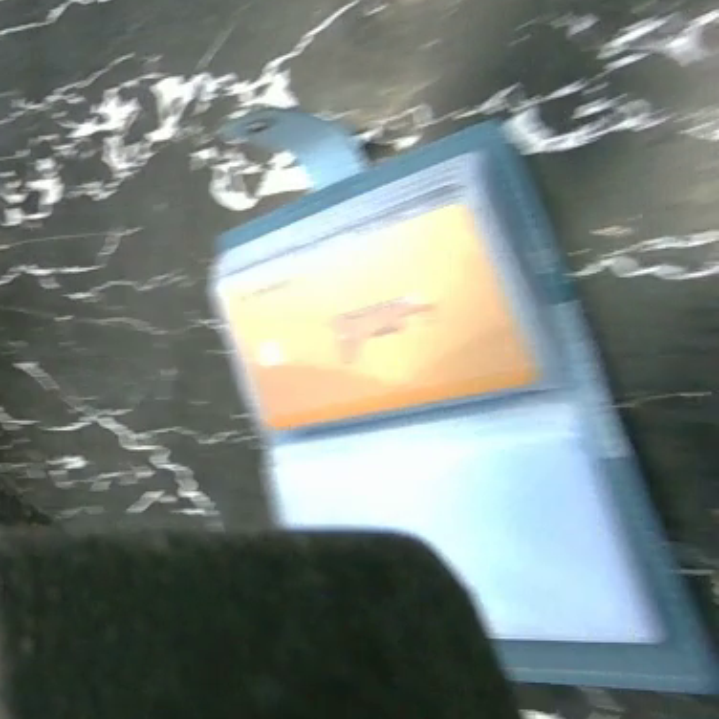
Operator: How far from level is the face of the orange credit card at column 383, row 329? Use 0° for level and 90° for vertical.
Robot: 6 deg
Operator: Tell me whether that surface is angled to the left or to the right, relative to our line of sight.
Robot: to the left
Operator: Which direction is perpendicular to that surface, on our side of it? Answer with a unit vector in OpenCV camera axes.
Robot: (-0.46, 0.13, -0.88)
